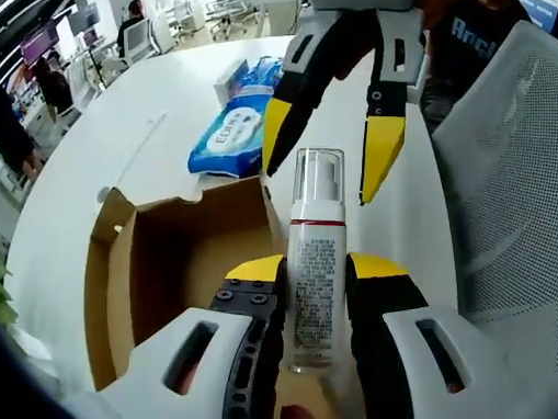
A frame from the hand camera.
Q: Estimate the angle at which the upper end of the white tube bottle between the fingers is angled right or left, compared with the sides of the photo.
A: right by 3 degrees
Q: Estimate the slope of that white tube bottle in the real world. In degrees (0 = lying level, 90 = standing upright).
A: 12 degrees
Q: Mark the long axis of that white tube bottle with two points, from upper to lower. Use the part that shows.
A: x=321, y=148 and x=309, y=374
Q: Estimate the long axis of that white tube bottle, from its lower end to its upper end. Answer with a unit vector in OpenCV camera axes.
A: (0.11, -0.95, 0.29)
